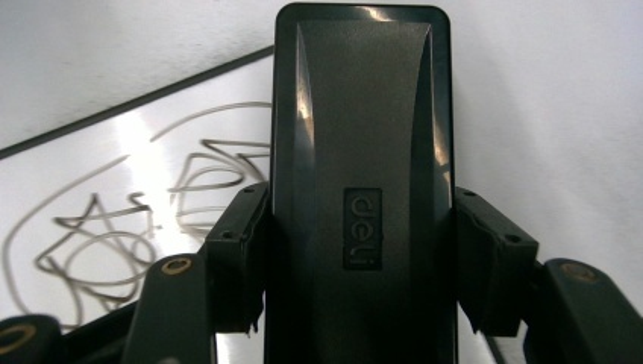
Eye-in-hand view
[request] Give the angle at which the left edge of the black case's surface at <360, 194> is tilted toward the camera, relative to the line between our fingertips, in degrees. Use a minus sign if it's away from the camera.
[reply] 0
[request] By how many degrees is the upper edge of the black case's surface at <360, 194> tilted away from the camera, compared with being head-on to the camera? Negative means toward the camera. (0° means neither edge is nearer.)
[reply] 0
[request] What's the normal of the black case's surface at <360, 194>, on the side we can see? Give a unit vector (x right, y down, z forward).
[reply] [0.00, -0.04, -1.00]
